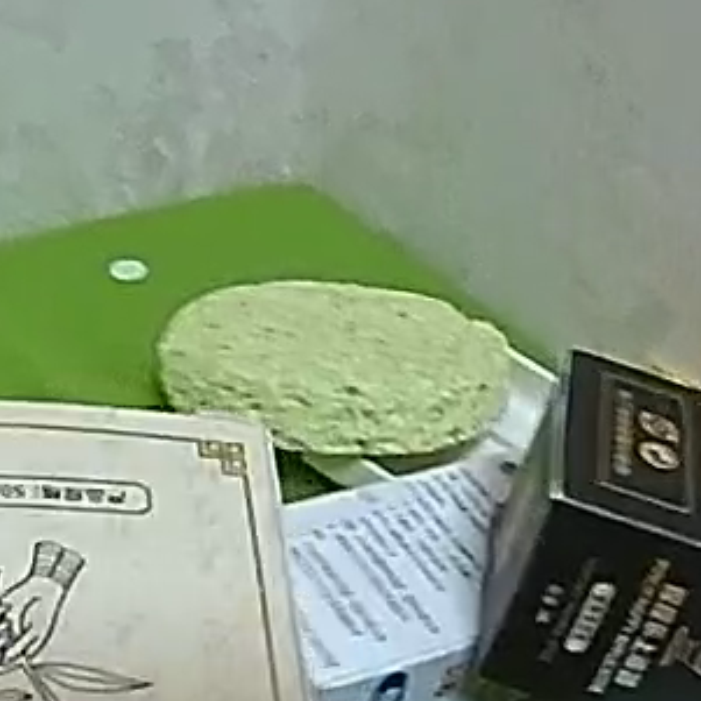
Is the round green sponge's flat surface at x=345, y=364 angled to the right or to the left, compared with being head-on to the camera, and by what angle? right by 7°
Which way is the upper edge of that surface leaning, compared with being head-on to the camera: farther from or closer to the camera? farther
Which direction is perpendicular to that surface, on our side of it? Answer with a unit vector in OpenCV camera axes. (0.06, -0.88, -0.47)
